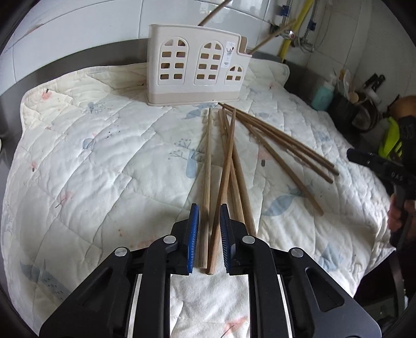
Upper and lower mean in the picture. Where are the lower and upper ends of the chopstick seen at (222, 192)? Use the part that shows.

(206, 274) and (234, 109)

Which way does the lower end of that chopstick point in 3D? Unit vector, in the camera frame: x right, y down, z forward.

[-0.19, 0.73, -0.66]

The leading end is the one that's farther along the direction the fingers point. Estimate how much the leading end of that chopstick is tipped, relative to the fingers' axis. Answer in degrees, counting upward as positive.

32

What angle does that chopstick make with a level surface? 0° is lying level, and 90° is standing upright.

0 degrees

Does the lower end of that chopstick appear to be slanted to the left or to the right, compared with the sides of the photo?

to the left

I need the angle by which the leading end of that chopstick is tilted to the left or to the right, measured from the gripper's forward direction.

to the right by 13 degrees

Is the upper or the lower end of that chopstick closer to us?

the lower end

